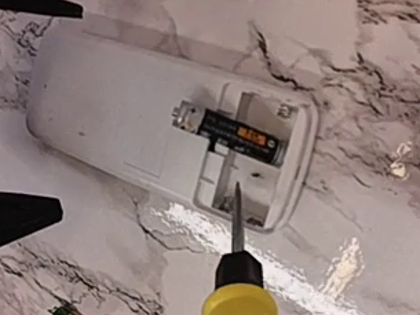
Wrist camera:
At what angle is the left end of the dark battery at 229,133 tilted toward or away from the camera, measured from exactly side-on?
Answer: Toward the camera by 7 degrees.
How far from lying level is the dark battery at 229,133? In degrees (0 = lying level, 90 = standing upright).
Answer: 28 degrees.
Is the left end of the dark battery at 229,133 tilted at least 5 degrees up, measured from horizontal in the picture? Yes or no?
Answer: Yes.
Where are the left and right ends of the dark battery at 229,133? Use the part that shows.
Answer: 174,110 and 284,155
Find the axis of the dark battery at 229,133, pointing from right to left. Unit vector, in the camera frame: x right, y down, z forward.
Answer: (-0.92, -0.37, -0.10)
